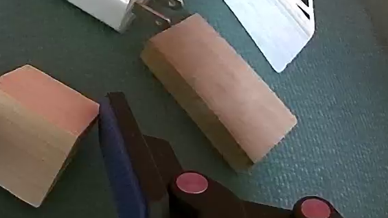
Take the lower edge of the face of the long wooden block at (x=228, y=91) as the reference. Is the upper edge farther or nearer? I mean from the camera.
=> farther
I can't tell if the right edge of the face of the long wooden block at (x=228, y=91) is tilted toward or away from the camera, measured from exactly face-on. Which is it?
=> away from the camera
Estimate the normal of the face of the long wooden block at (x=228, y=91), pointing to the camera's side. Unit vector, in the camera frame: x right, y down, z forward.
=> (0.37, -0.44, -0.82)
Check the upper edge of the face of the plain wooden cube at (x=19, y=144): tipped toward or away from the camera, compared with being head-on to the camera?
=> toward the camera
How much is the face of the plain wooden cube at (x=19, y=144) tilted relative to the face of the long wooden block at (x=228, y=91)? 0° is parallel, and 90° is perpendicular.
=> 54 deg
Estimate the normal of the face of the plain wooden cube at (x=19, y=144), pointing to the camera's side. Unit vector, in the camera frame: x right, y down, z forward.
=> (-0.02, 0.38, -0.92)
